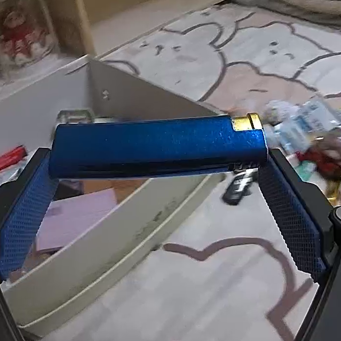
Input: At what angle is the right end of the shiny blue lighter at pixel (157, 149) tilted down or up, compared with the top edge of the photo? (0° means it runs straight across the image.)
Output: up by 4°
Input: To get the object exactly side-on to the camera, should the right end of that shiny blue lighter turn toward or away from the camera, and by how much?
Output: turn it away from the camera by 3°
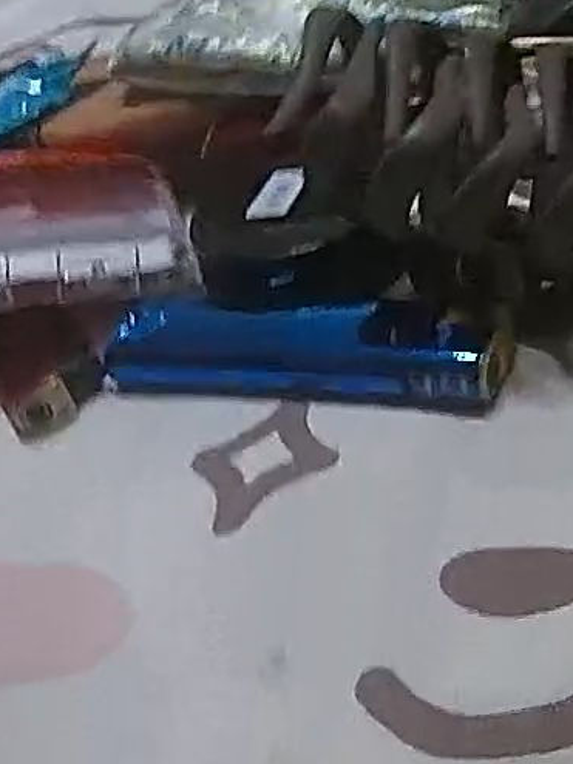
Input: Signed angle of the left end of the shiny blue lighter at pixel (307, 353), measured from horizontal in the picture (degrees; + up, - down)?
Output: 2
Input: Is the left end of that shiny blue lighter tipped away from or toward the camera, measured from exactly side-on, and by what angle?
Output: away by 27°
